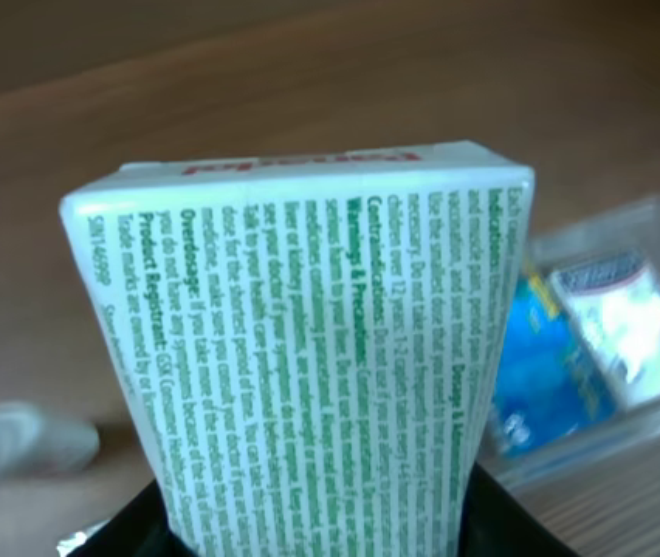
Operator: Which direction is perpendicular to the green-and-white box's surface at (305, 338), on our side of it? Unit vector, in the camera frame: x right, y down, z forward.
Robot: x=0.07, y=0.33, z=-0.94
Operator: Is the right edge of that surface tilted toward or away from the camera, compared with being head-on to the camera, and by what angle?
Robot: 2 degrees away from the camera
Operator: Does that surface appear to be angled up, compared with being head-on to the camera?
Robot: no
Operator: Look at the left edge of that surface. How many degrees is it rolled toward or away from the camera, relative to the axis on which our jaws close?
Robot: 4 degrees toward the camera
